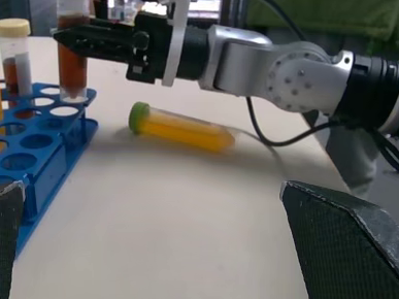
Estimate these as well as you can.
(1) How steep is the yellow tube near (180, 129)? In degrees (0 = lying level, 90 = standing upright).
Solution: 3 deg.
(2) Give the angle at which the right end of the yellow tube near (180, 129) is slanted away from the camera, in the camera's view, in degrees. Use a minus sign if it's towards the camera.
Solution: -14
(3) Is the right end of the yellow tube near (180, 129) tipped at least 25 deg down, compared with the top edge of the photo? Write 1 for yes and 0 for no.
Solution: 0
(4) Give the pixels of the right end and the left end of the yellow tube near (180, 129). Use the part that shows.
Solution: (233, 143) and (129, 116)
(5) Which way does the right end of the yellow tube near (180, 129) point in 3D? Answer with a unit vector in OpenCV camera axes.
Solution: x=0.95, y=0.26, z=-0.18
